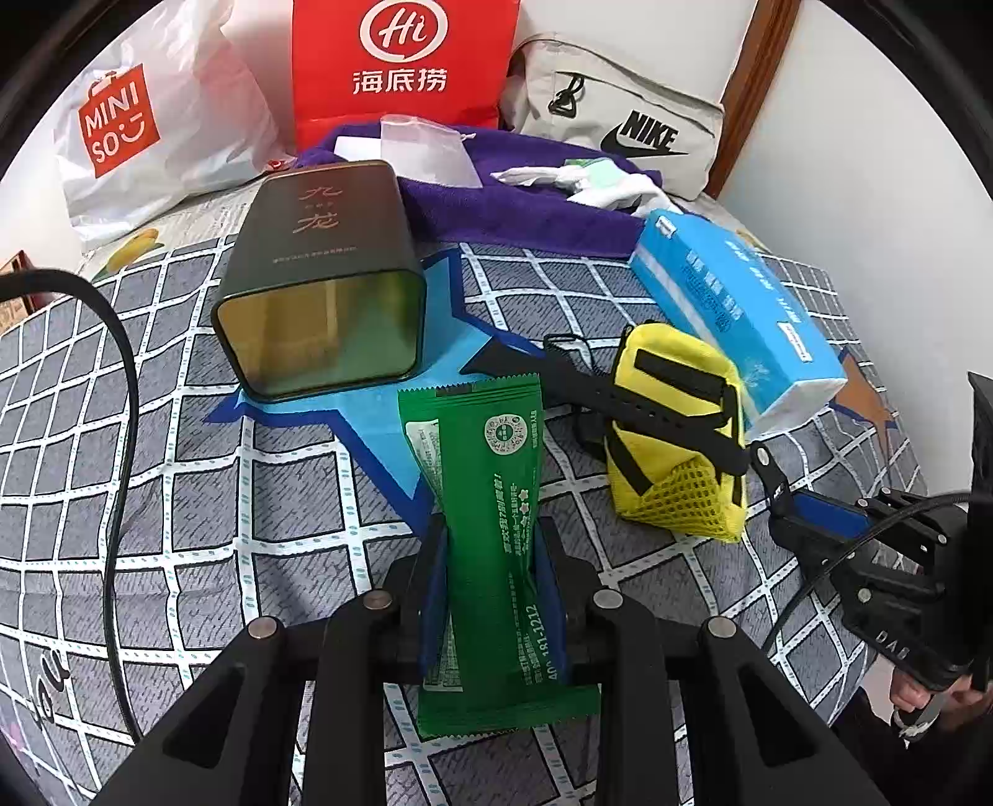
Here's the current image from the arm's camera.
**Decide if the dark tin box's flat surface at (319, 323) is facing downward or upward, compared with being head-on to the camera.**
Downward

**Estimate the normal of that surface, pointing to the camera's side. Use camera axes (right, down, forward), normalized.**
(0.28, 0.81, -0.51)

